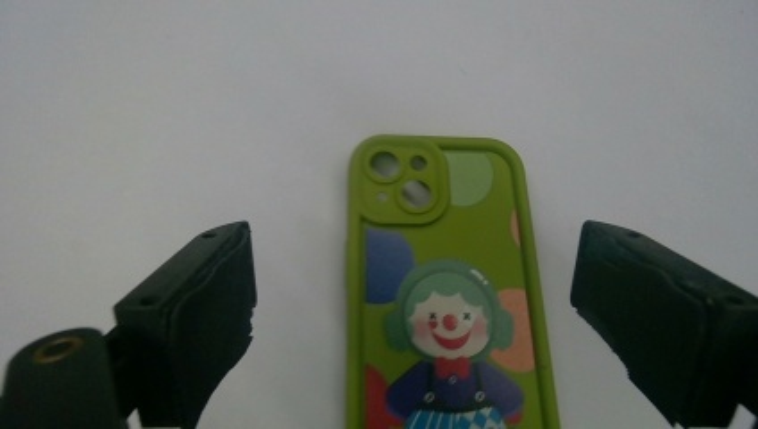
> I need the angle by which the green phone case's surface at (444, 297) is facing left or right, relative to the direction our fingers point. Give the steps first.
Normal (right, down, forward): (0.08, -0.31, -0.95)
Fingers: (-0.01, -0.31, 0.95)
Result: 5° right
